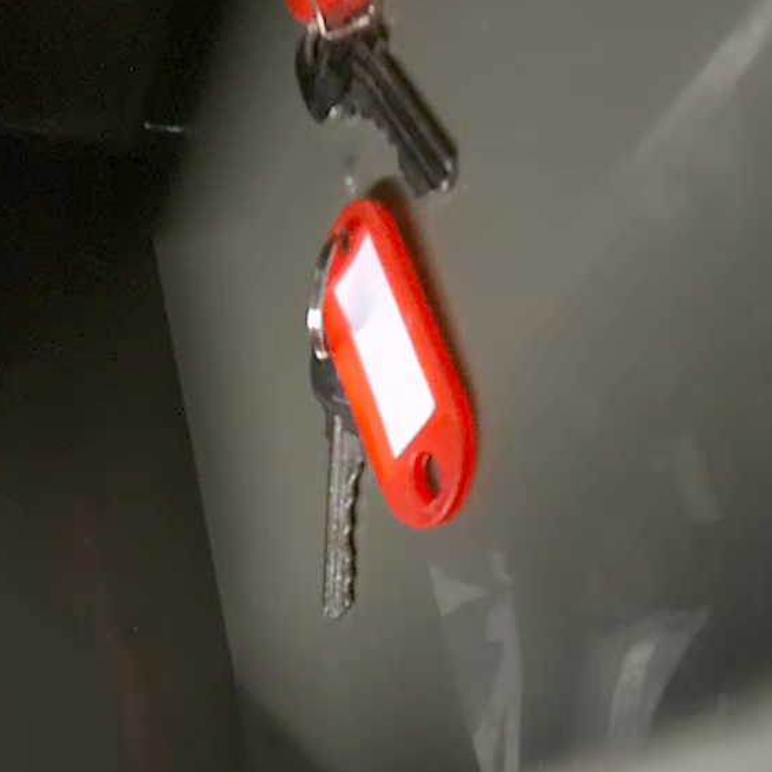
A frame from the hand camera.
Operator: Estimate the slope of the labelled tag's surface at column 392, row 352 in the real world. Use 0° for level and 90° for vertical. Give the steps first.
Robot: Normal (right, down, forward): x=-0.77, y=0.15, z=-0.61
Up: x=-0.88, y=-0.01, z=-0.48
Result: 13°
